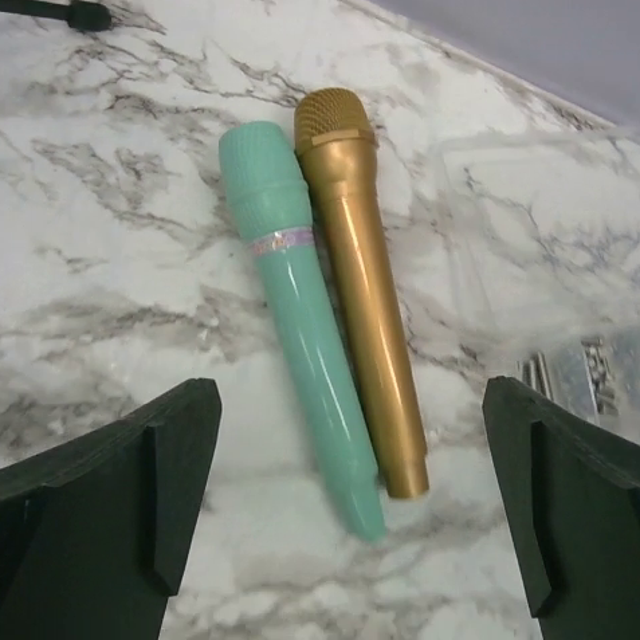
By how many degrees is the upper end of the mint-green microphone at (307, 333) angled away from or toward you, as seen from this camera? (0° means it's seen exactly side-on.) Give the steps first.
Ends: upper (242, 125); lower (373, 540)
Axis, lower to upper (right, down, forward): [-0.30, -0.95, 0.00]
Result: 1 degree toward
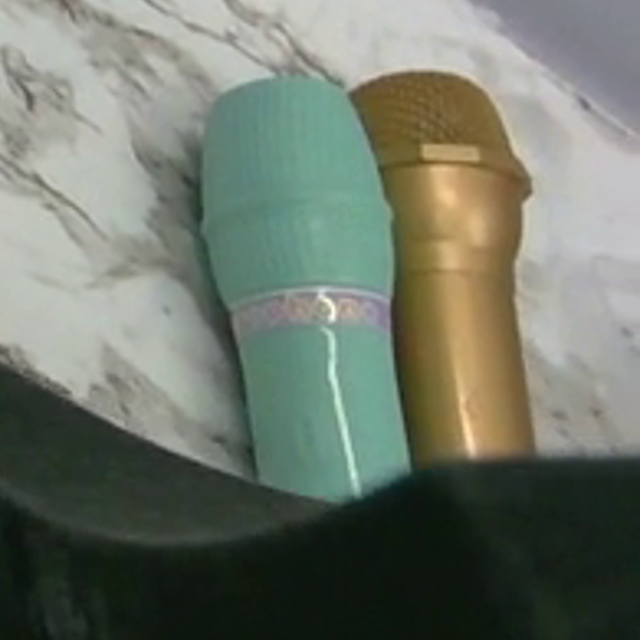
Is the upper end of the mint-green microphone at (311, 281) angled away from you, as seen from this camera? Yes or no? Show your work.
Ends: upper (280, 78); lower (343, 497)
Axis, lower to upper (right, down, forward): [-0.10, -0.97, 0.22]
Result: yes
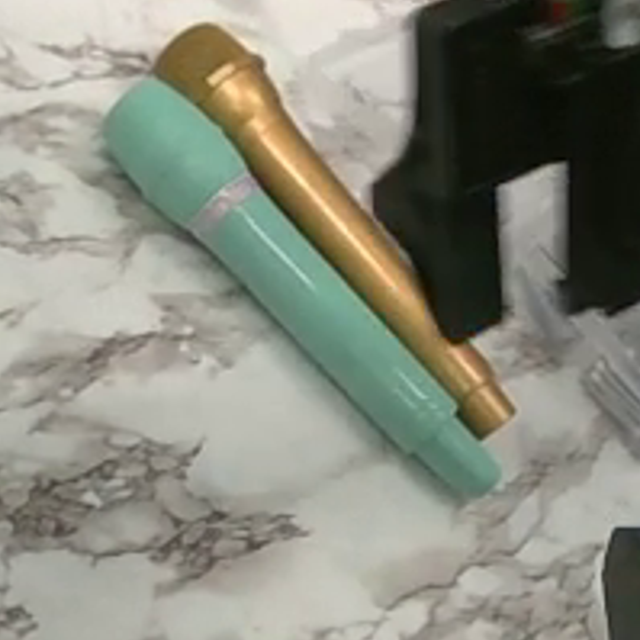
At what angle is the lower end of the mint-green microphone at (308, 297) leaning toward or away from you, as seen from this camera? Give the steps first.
Ends: lower (489, 491); upper (122, 99)
Axis, upper to lower (right, down, forward): [0.68, 0.73, -0.05]
Result: 4 degrees toward
